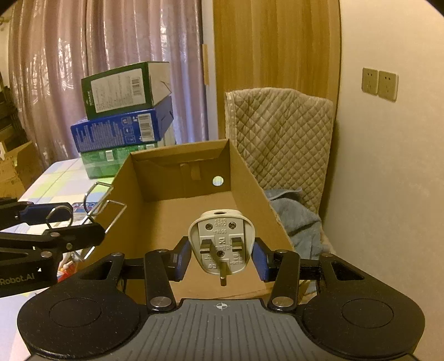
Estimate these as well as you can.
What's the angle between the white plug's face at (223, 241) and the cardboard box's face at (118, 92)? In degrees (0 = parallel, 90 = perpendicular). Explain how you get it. Normal (right, down, forward): [0.03, -0.20, -0.98]
Other normal: [0.05, 0.54, -0.84]
Result: 44°
